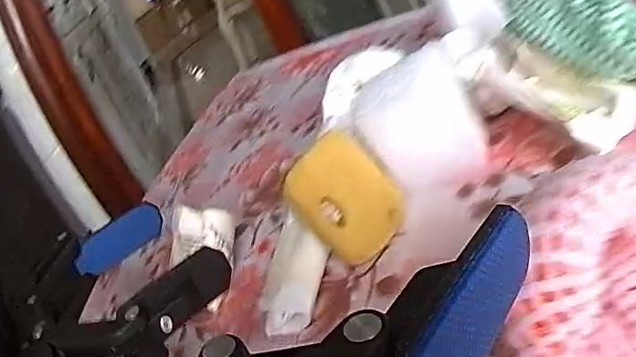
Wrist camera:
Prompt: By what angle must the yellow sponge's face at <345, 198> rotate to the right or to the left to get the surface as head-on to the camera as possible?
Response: turn it 15° to the left

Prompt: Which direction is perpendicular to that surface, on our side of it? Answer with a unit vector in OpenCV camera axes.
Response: [0.21, -0.05, -0.98]

